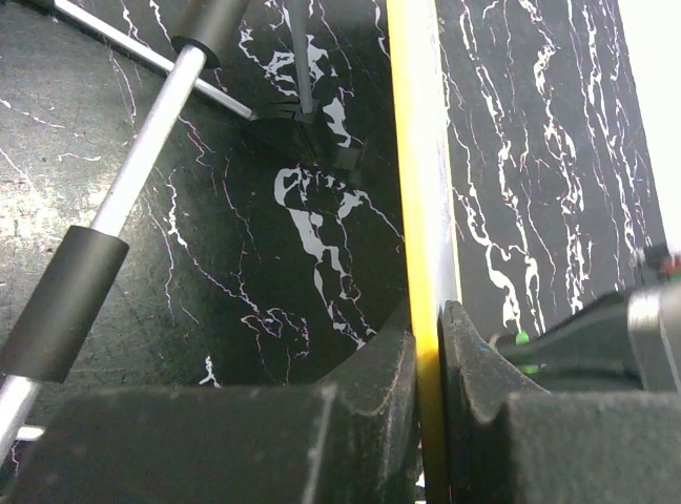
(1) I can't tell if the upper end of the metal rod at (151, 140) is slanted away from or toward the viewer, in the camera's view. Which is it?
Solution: Away.
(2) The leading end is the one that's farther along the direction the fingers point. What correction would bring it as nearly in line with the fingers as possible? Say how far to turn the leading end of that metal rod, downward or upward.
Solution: Turn it down by 19 degrees.
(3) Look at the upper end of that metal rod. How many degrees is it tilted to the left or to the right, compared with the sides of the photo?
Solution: Right by 27 degrees.
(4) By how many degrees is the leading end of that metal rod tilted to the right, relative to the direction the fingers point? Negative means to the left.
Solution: 13
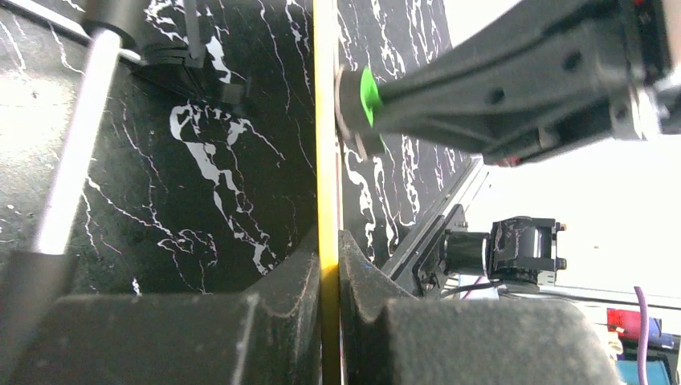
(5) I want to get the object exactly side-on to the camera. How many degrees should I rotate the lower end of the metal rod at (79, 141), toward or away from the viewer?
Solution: Turn it away from the viewer by 15 degrees.
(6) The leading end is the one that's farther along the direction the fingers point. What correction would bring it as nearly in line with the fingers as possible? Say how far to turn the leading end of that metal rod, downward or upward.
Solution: Turn it down by 27 degrees.
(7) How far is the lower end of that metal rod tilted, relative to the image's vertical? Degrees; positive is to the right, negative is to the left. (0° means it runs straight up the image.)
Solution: -16
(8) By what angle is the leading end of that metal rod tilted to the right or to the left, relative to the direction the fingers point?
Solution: Right by 6 degrees.
